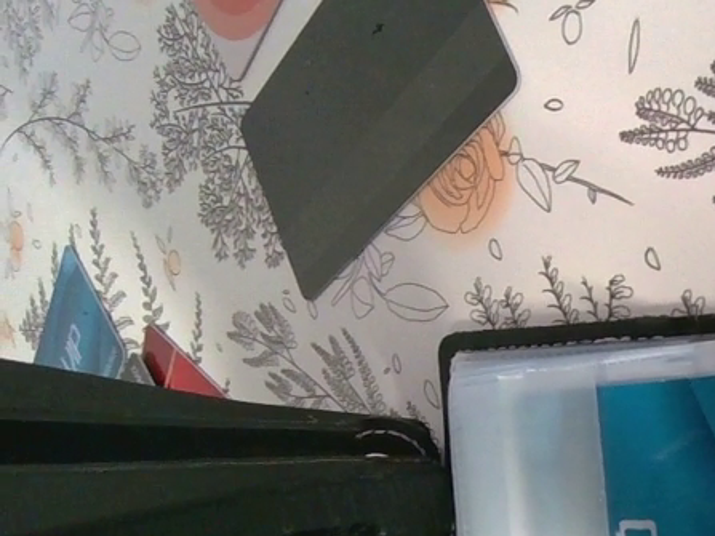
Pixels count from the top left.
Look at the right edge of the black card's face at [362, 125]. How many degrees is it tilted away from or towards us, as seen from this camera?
55 degrees towards
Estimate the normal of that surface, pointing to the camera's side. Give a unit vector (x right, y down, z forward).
[-0.82, -0.01, -0.57]
